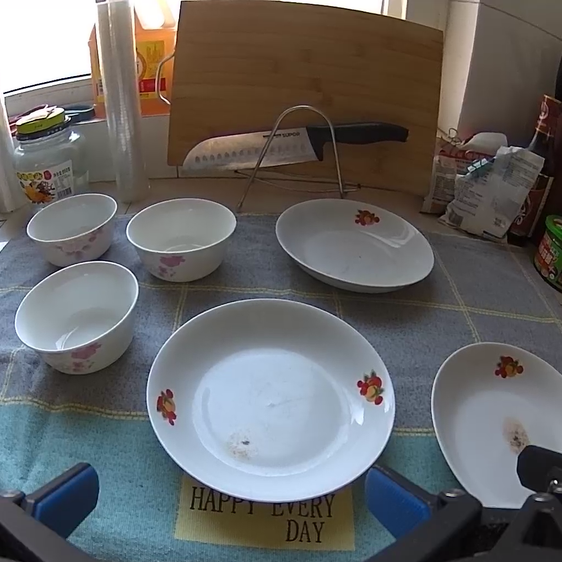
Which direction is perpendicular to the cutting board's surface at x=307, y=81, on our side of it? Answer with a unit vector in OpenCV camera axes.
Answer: (-0.03, 0.27, -0.96)
